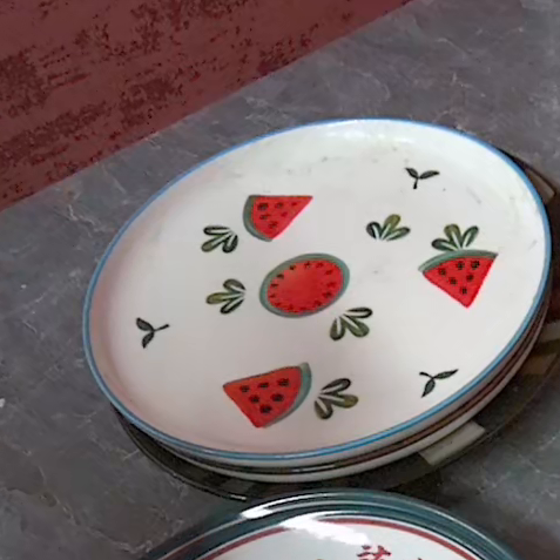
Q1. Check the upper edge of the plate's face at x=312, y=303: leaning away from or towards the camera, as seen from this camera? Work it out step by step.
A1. Normal (right, down, forward): x=-0.27, y=-0.75, z=-0.61
Result: Away from the camera.

